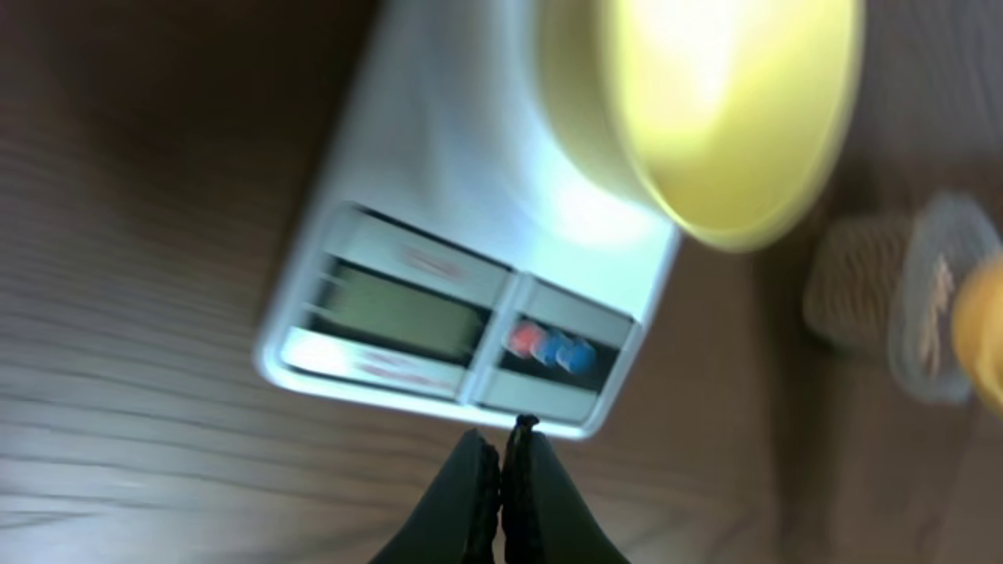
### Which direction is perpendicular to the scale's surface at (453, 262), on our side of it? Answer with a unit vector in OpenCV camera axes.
(0.51, 0.27, -0.82)

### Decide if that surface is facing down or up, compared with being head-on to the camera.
Down

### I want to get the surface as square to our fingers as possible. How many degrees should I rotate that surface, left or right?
Turn it left by 31 degrees

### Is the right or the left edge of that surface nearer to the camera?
Left

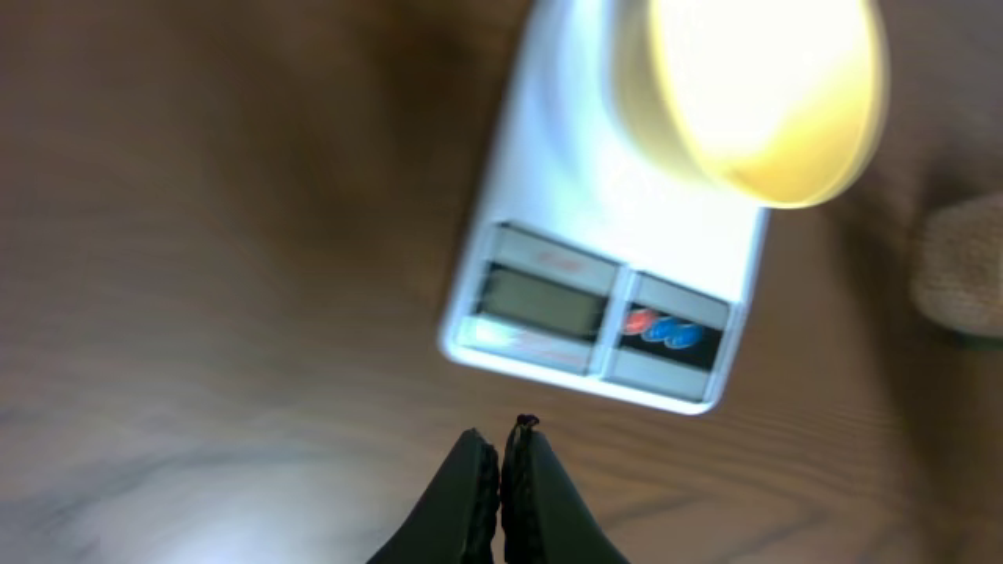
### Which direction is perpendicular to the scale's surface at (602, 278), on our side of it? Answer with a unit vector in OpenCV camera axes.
(0.35, 0.10, -0.93)

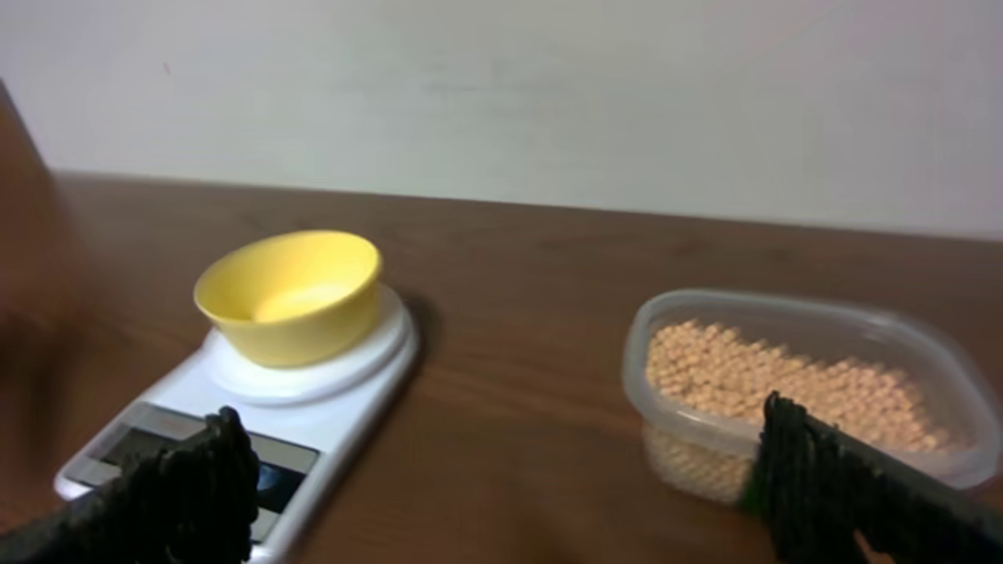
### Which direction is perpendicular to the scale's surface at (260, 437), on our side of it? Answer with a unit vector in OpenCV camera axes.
(-0.06, -0.80, -0.60)

